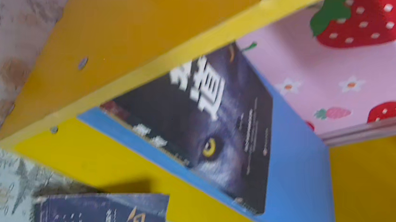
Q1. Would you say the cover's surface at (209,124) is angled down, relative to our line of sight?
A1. Nope.

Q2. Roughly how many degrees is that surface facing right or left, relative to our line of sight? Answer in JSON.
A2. {"direction": "right", "degrees": 52}

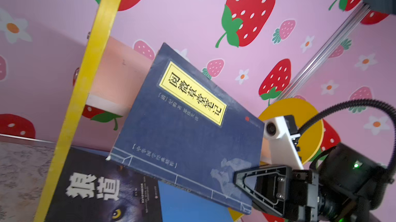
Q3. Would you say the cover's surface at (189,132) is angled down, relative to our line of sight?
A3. Nope.

